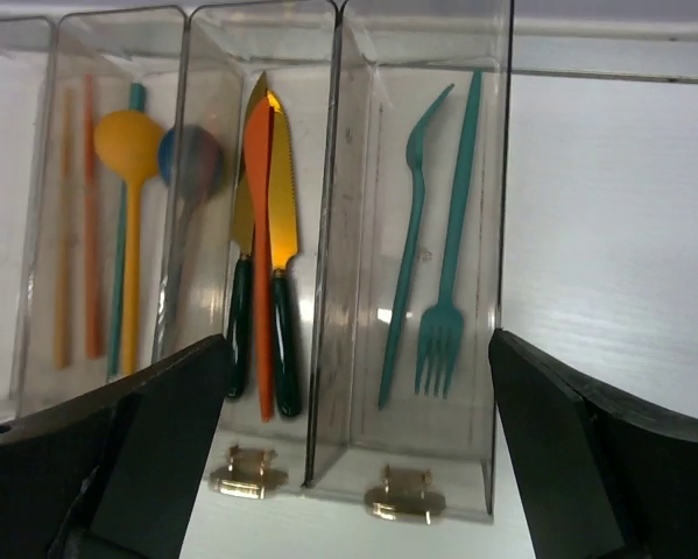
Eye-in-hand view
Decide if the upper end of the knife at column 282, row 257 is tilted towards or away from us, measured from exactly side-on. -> Away from us.
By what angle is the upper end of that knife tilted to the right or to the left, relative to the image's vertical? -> 1 deg to the left.
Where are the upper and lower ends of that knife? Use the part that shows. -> column 279, row 91 and column 285, row 417
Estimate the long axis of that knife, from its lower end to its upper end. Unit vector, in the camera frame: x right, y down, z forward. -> x=-0.03, y=-0.99, z=0.11
